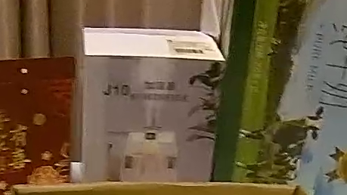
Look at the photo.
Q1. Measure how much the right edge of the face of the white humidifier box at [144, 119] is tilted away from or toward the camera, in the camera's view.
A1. 7° away.

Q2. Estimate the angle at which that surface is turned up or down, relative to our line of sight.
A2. 21° down.

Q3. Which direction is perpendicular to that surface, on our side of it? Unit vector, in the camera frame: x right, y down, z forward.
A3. [0.16, 0.32, -0.93]

